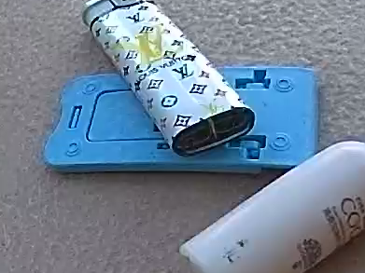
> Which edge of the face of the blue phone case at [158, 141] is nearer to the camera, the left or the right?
right
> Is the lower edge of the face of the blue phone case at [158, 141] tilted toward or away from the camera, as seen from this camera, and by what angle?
toward by 38°
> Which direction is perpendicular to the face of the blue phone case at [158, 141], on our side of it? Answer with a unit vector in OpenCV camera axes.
x=-0.26, y=-0.60, z=-0.75
